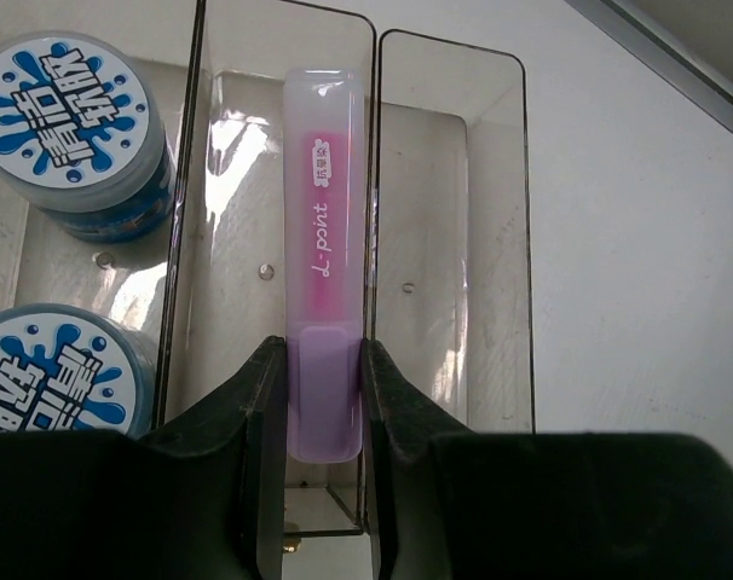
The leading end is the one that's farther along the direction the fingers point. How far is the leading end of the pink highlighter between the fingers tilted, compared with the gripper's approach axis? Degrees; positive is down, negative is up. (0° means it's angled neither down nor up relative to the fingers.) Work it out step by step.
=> Ends: upper (x=322, y=69); lower (x=322, y=462)
Axis, lower to upper (right, down, forward): (0.00, -1.00, -0.02)
Fingers: (-0.03, -0.77, 0.64)
Result: -41
